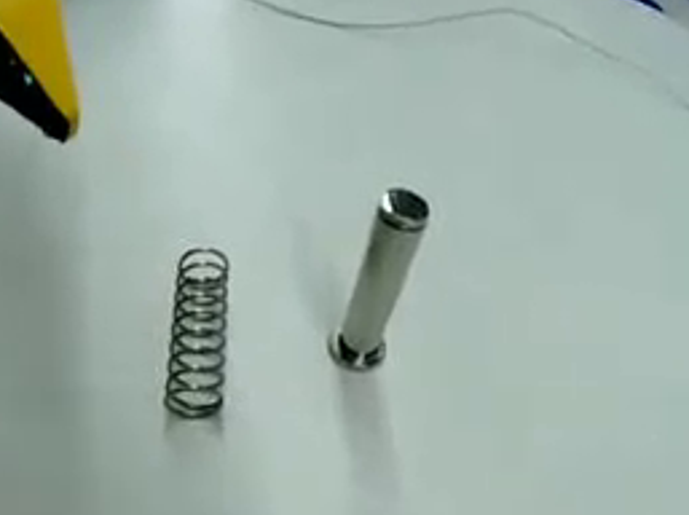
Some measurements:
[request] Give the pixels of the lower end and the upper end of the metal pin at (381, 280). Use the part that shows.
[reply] (350, 369) and (410, 191)
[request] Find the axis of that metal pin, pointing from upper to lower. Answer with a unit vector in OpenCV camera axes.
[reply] (-0.17, 0.67, 0.72)
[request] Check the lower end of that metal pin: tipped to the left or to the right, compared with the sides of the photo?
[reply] left
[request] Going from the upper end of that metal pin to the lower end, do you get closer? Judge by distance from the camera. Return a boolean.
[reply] false
